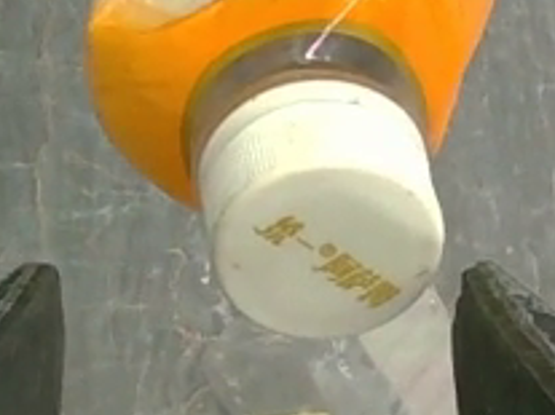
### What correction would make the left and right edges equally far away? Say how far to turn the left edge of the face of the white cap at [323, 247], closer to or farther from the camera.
turn it 5° farther from the camera

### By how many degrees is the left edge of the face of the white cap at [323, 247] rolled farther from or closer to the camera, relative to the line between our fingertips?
2° closer

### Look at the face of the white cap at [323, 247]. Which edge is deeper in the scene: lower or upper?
lower

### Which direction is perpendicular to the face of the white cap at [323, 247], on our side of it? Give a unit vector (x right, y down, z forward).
[0.03, 0.63, -0.77]

